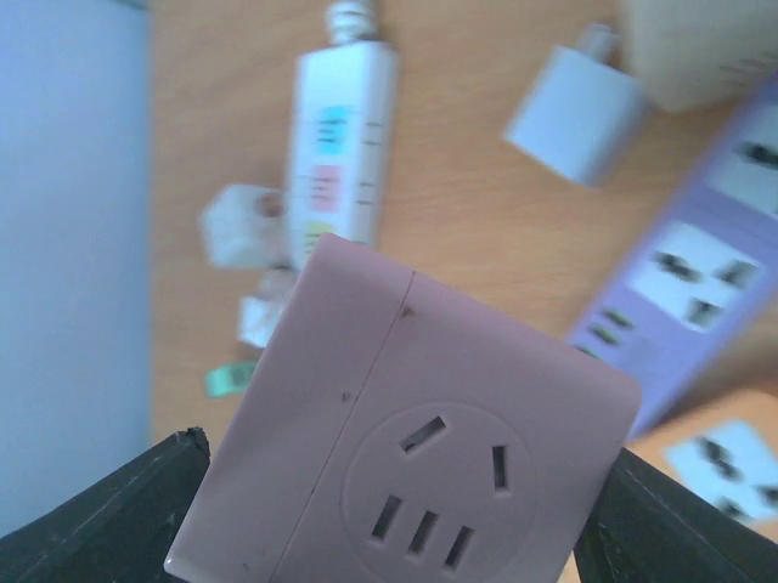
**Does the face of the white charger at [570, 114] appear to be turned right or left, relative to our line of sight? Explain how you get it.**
Normal (right, down, forward): [-0.69, 0.03, -0.72]
Result: left

